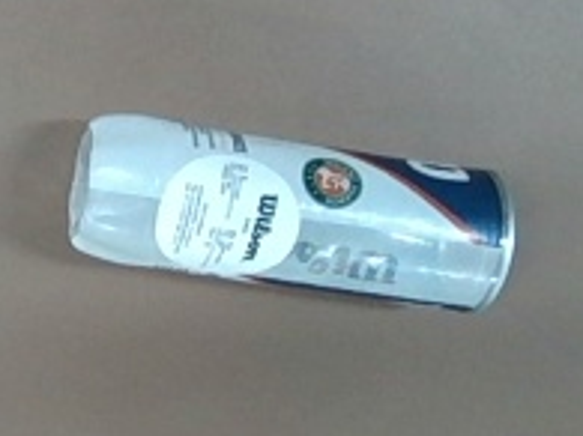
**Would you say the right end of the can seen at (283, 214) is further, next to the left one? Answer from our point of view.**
Yep

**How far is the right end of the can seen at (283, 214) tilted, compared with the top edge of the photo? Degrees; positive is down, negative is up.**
10

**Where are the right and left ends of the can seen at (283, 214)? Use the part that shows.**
(512, 252) and (72, 178)

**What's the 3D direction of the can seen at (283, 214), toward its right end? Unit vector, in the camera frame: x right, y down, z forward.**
[0.94, 0.16, 0.31]

